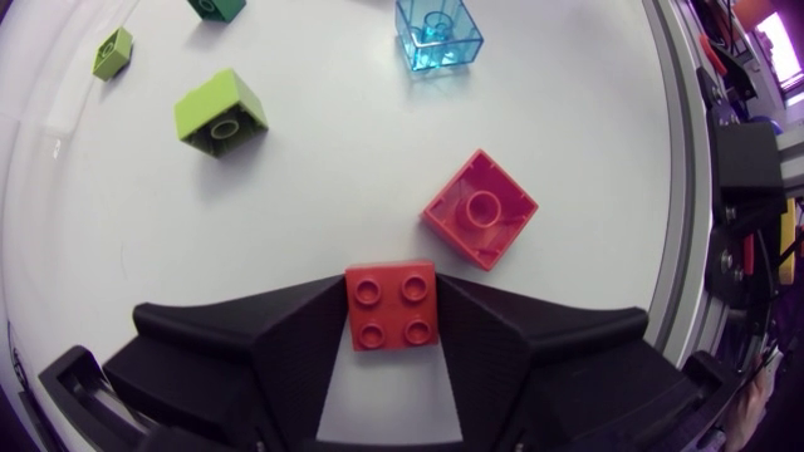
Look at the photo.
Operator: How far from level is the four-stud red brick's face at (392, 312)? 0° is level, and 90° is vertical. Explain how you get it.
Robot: Normal (right, down, forward): [0.06, -0.02, -1.00]
Up: [0.05, -0.04, -1.00]
Result: 1°
